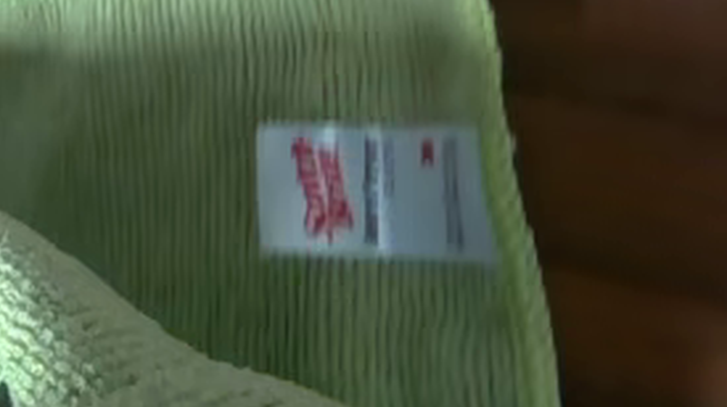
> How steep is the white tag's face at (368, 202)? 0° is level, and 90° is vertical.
5 deg
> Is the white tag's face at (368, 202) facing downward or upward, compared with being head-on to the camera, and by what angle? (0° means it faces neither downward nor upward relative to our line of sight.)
5 deg up
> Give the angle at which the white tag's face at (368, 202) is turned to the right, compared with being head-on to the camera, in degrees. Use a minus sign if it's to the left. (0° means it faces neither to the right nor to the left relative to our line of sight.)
-11
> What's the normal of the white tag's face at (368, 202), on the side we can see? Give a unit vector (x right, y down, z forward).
(-0.20, -0.09, -0.98)
